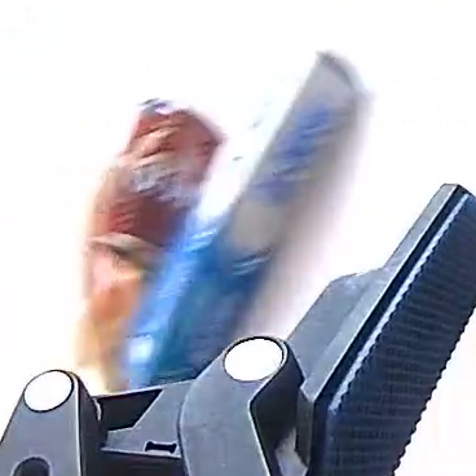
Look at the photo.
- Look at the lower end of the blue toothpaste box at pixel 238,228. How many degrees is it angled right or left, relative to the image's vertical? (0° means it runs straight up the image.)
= left by 31 degrees
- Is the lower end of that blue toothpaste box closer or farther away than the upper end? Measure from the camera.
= farther away
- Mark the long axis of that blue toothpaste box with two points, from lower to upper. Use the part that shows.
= 145,396 and 345,65
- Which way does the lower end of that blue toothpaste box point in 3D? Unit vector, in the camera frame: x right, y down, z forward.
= x=-0.55, y=0.80, z=0.24
